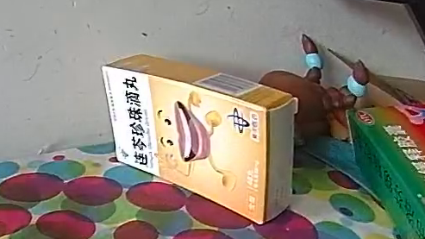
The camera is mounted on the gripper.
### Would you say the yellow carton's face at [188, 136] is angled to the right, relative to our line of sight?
no

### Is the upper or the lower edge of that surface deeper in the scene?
lower

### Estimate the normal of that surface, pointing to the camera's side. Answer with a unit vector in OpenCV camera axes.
(-0.53, 0.27, -0.80)

